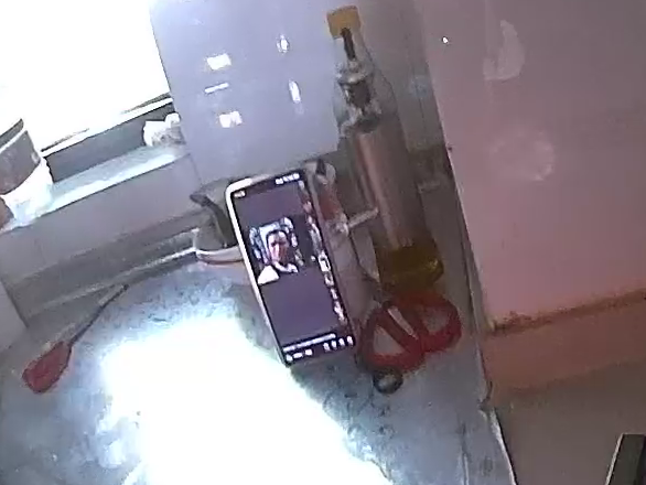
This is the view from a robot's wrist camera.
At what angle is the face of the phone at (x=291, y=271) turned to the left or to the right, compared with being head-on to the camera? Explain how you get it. Normal (right, down, forward): x=-0.16, y=0.17, z=-0.97
Result: to the left by 12°
